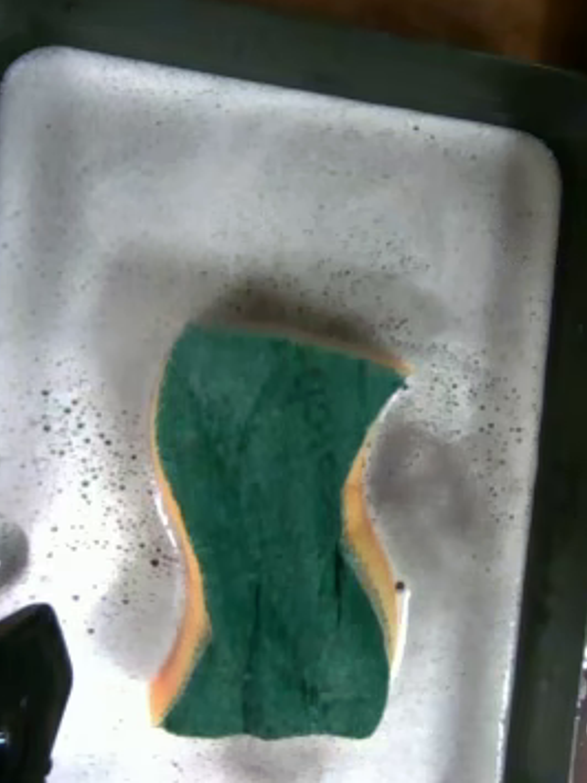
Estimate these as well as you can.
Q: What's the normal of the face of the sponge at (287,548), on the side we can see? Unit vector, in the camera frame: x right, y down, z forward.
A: (0.10, 0.07, -0.99)
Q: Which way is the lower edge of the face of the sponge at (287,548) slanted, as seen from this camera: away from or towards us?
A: Away.
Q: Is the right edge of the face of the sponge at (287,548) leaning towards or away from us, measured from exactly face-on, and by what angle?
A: Away by 6 deg.
